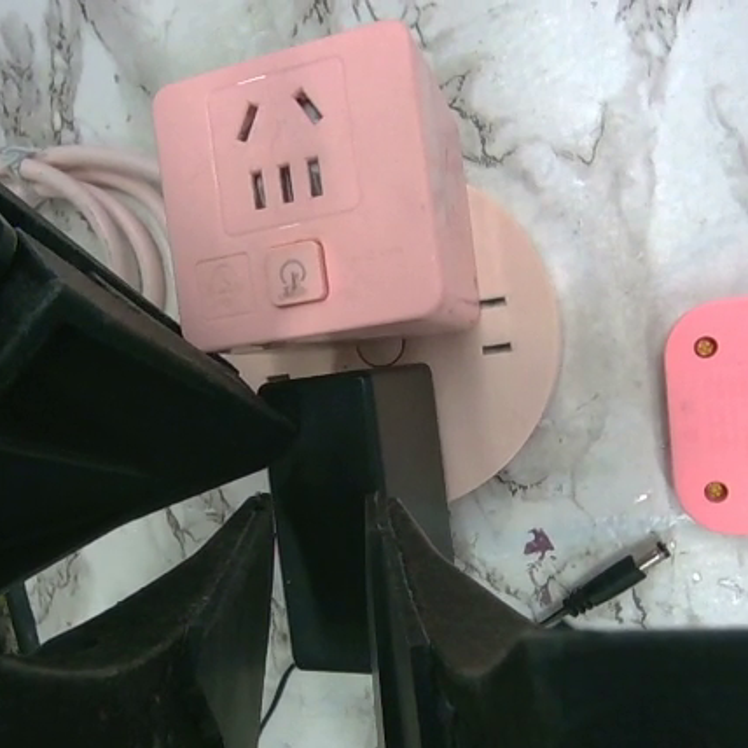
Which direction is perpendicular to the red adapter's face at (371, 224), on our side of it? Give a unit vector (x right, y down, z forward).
(-0.27, 0.03, -0.96)
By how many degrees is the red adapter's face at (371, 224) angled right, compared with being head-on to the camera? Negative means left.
-16
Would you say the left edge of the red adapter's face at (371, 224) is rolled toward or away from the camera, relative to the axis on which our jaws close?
away
